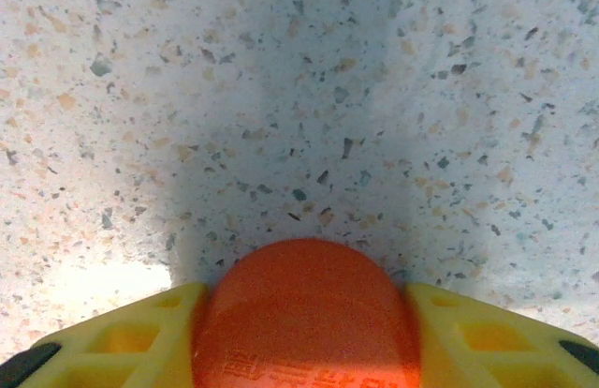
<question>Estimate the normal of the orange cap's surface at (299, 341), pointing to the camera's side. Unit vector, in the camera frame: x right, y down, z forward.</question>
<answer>x=-0.01, y=0.30, z=-0.95</answer>
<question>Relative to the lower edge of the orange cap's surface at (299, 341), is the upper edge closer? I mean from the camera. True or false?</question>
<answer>true</answer>
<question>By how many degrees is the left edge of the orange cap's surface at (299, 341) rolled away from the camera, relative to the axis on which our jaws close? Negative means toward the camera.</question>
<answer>0</answer>
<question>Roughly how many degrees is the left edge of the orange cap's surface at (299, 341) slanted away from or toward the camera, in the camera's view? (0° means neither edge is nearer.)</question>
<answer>away by 1°</answer>
